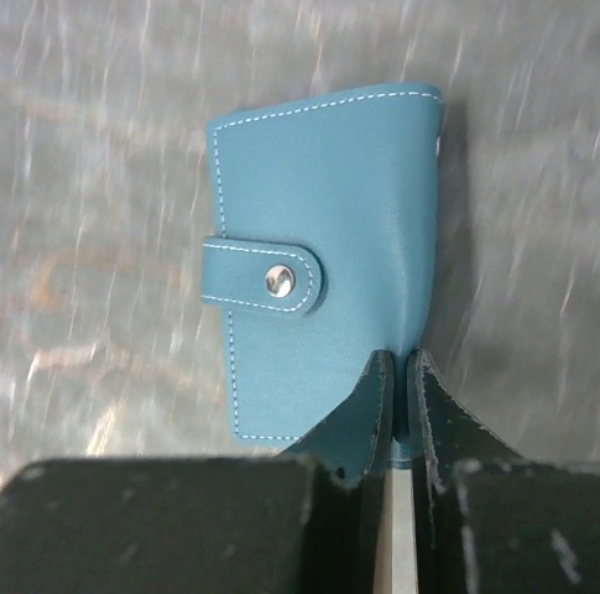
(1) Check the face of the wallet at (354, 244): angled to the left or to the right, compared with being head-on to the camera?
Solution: Left
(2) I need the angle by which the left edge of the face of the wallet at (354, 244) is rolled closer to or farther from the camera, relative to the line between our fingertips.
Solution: Farther by 19 degrees
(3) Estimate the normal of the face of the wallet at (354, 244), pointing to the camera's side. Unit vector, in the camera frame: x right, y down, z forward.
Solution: [-0.51, 0.07, -0.86]
